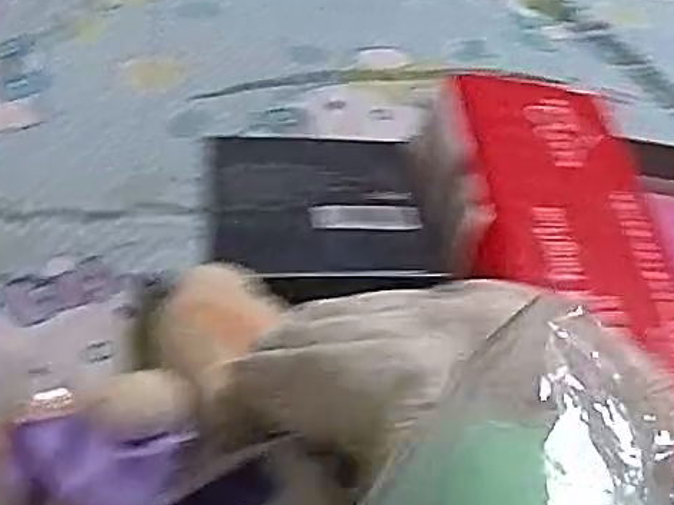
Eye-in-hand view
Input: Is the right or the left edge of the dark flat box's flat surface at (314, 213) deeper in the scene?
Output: Right
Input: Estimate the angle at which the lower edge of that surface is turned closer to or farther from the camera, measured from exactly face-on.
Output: Closer by 50°
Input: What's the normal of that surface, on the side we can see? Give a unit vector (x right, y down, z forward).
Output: [0.14, -0.74, -0.66]
